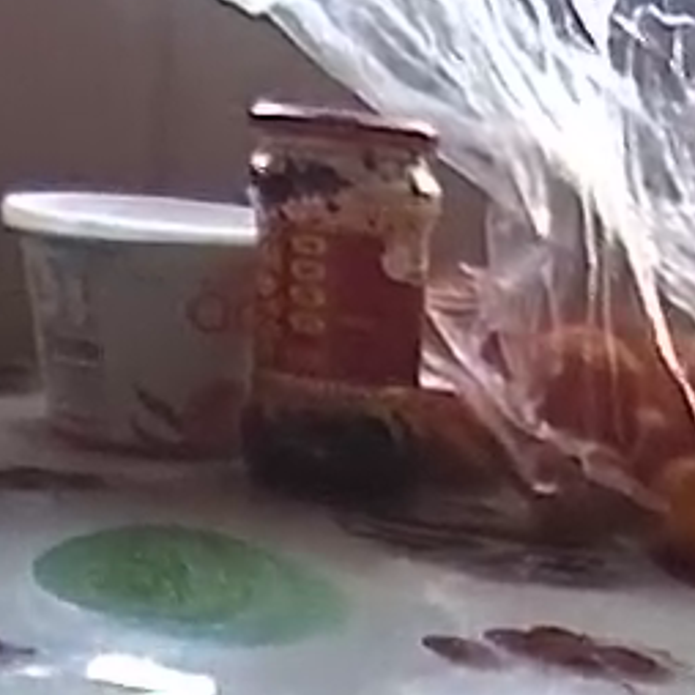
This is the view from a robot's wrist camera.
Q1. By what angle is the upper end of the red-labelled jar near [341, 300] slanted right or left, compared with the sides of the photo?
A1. Right by 2°.

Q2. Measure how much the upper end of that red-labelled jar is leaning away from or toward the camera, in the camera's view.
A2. Toward the camera by 8°.

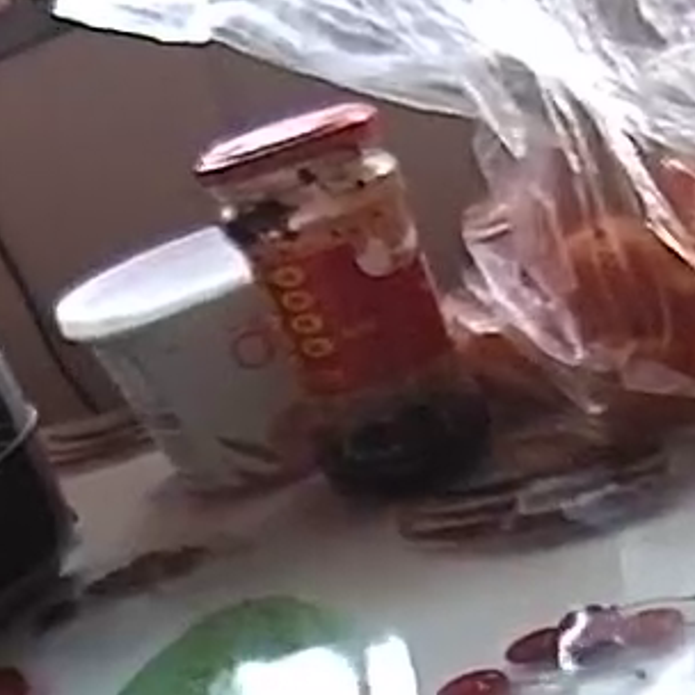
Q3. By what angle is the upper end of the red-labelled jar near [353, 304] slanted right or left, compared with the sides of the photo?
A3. Left by 18°.

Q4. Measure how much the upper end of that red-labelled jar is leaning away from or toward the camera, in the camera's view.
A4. Toward the camera by 15°.

